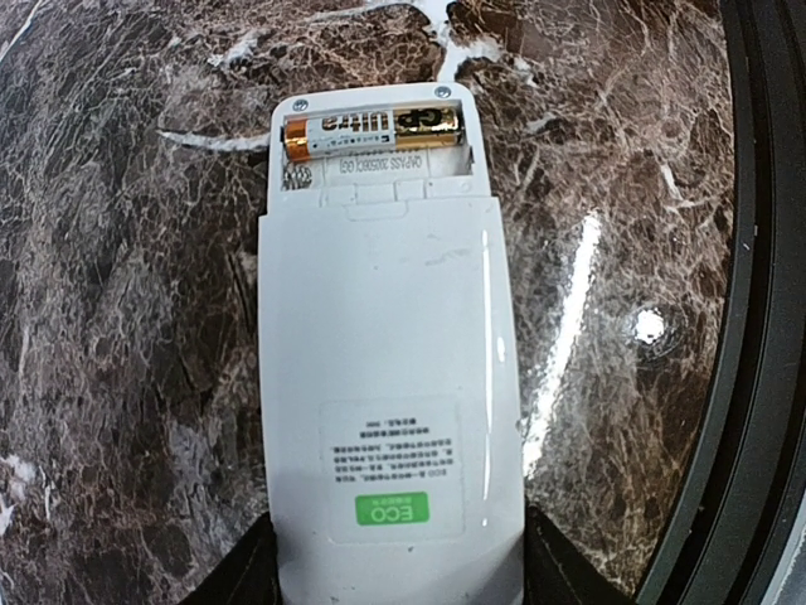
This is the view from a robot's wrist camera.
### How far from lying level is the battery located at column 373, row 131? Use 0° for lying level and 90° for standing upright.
1°

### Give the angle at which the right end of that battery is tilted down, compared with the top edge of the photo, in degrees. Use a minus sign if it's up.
-5

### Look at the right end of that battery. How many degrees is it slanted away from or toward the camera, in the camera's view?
toward by 2°

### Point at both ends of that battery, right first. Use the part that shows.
column 463, row 126 and column 284, row 142

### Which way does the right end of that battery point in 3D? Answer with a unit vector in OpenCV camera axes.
[1.00, -0.08, 0.01]

